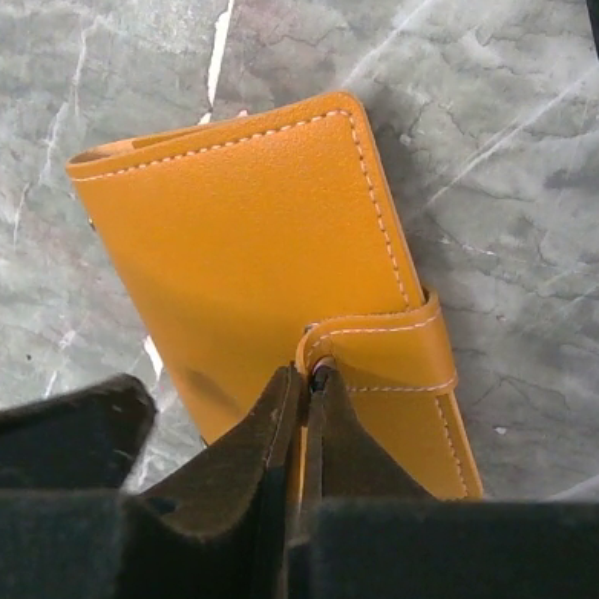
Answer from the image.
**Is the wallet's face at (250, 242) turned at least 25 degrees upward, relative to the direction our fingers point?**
No.

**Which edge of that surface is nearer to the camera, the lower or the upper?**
Upper.

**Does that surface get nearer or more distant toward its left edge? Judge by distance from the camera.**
More distant.

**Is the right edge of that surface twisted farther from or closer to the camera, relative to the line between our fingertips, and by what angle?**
16 degrees closer.

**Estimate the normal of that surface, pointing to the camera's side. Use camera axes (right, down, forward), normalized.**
x=-0.32, y=0.58, z=-0.75

